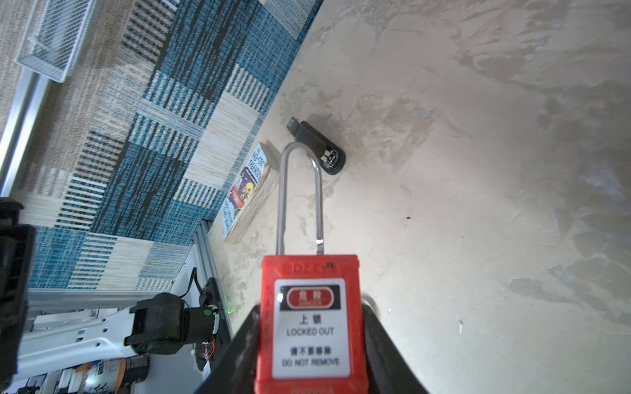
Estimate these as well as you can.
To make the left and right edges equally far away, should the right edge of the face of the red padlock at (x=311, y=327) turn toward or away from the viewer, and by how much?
Turn it 2 degrees toward the viewer.

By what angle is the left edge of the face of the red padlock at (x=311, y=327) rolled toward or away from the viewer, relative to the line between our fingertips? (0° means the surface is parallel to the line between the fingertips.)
2 degrees toward the viewer.

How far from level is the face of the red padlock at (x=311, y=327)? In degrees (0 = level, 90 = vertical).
46 degrees.

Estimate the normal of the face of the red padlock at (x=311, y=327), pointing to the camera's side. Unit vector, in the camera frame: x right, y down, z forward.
(0.05, -0.32, -0.95)

